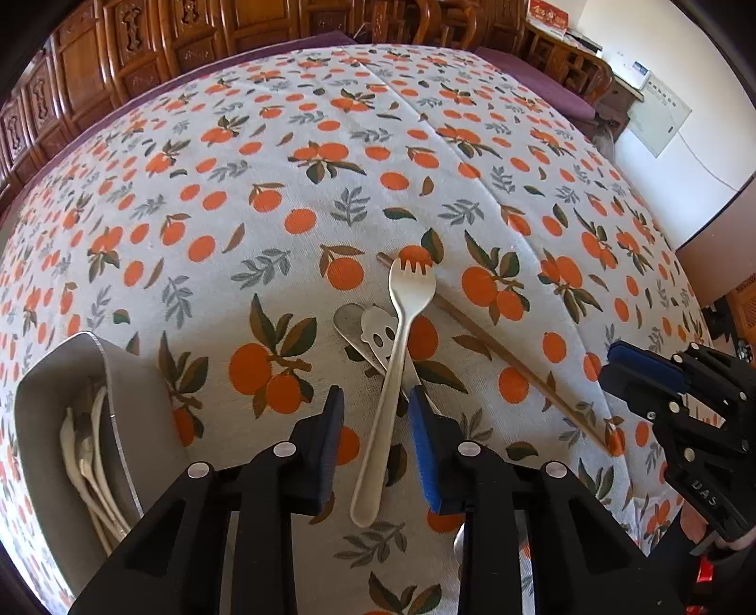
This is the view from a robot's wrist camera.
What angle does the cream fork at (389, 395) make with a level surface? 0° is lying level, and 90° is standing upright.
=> 8°
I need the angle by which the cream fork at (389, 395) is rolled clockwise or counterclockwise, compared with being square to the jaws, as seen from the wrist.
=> Clockwise by 14°
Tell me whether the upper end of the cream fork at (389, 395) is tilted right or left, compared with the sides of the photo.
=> Right
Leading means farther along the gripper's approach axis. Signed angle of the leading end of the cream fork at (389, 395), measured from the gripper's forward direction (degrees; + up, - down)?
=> 61
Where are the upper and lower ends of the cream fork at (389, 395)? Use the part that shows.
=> (416, 262) and (358, 526)
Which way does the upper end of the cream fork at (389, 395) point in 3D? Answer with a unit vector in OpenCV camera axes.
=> (0.21, -0.93, 0.28)
